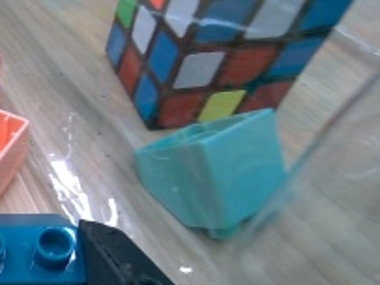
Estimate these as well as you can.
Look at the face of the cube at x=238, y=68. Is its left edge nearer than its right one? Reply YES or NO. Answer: YES
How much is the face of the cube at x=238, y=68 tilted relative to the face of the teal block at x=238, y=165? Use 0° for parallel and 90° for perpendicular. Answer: 45°
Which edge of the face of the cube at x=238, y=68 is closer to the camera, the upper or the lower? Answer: upper
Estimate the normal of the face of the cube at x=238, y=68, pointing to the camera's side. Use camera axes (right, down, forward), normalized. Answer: [0.43, 0.71, -0.56]
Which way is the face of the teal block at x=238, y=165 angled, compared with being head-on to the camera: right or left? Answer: right
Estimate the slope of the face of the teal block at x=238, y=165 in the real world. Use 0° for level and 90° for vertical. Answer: 47°
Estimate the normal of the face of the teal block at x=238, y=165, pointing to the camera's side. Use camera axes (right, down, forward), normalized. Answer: [0.70, 0.02, -0.72]
